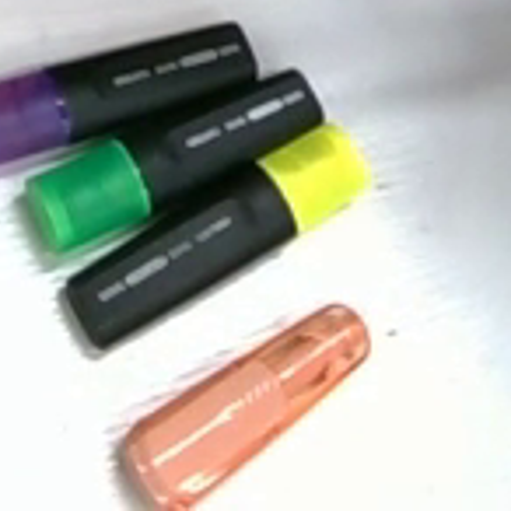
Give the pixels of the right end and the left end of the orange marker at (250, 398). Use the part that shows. (362, 324) and (132, 475)
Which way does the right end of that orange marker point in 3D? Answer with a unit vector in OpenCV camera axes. x=0.79, y=-0.42, z=0.45
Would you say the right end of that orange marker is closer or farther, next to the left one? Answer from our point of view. farther
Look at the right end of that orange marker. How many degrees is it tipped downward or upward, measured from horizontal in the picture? 33° upward
